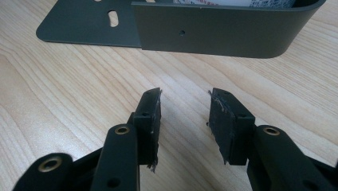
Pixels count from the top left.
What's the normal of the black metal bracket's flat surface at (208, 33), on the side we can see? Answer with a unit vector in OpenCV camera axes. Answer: (-0.12, 0.87, -0.48)
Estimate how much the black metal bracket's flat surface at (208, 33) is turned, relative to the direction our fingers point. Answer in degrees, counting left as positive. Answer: 9
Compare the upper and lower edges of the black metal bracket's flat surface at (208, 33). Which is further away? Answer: The lower edge.
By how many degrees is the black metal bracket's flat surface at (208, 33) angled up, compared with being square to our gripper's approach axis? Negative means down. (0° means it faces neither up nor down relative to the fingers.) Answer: -43
